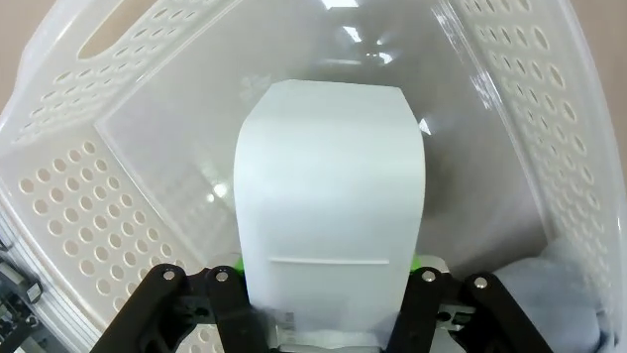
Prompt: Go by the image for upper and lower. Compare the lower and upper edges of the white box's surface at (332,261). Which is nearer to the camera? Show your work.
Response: Normal (right, down, forward): [-0.03, 0.47, -0.88]
Result: upper

